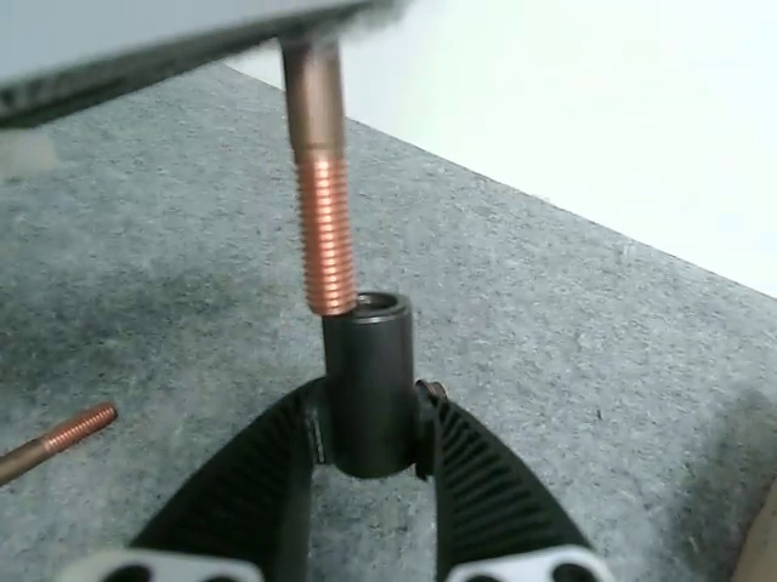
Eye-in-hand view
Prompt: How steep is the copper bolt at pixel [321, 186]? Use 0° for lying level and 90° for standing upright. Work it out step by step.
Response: Ends: upper [309, 42]; lower [332, 315]
Axis, lower to upper (right, down, forward): [-0.05, -0.96, -0.27]
Up: [0.14, -0.79, -0.60]
Result: 66°.

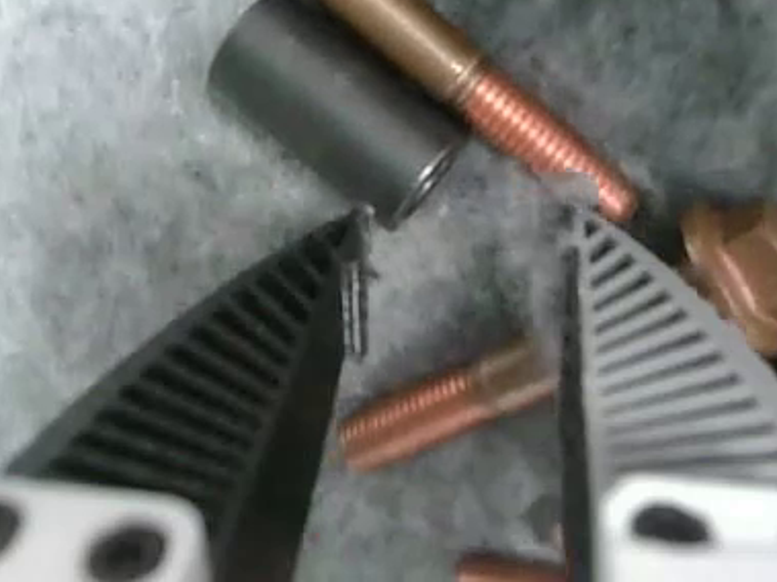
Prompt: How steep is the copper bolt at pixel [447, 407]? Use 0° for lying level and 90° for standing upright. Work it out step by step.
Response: Ends: right [550, 363]; left [343, 451]
Axis, left to right (right, down, forward): [0.82, -0.39, -0.41]
Up: [-0.32, 0.38, -0.87]
Result: 3°.

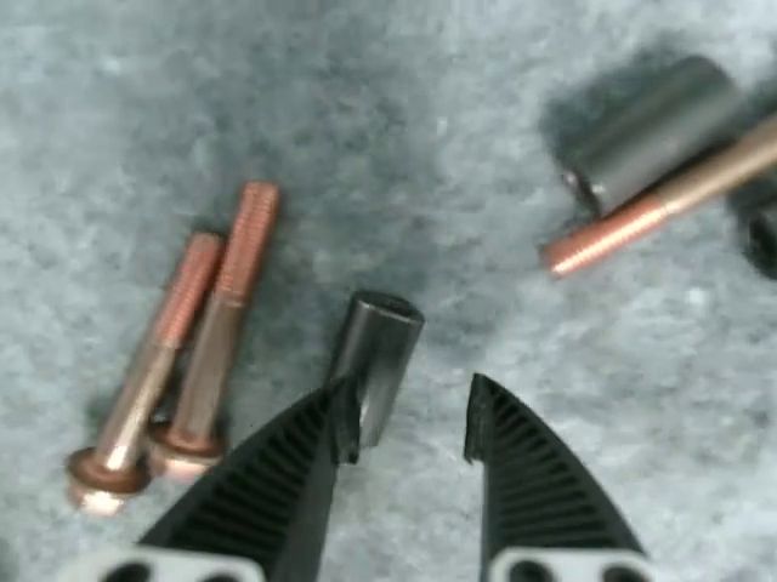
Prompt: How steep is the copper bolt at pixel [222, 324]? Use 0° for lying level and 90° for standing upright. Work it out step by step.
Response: Ends: upper [266, 182]; lower [175, 478]
Axis, lower to upper (right, down, forward): [0.31, -0.95, -0.07]
Up: [-0.12, 0.11, -0.99]
Result: 5°.

